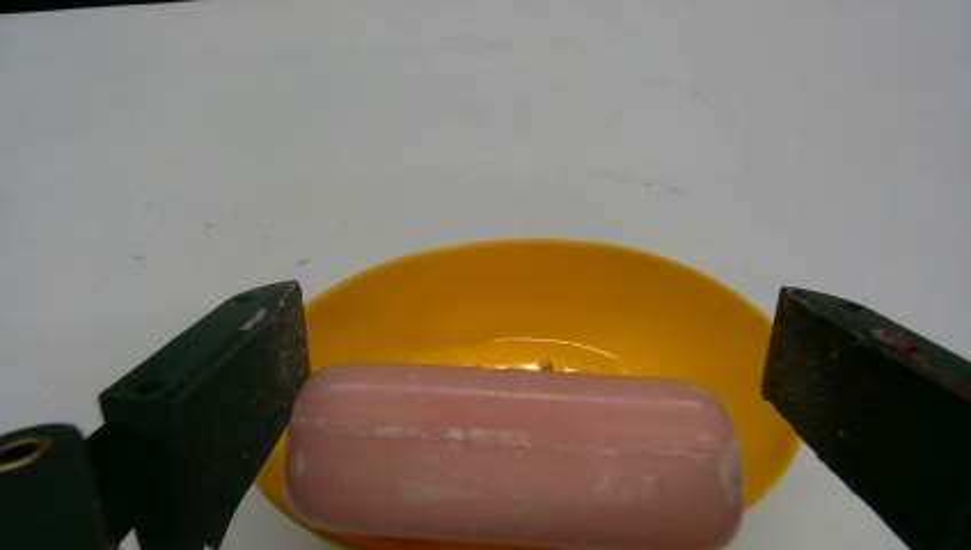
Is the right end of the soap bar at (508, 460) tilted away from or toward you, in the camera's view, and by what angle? 0 degrees
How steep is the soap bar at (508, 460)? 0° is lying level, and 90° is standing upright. 4 degrees
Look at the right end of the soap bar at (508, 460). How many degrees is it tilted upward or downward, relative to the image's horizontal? 2 degrees down
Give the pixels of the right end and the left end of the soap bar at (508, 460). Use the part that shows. (742, 469) and (285, 450)
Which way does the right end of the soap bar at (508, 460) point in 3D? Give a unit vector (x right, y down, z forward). (1.00, 0.02, -0.06)
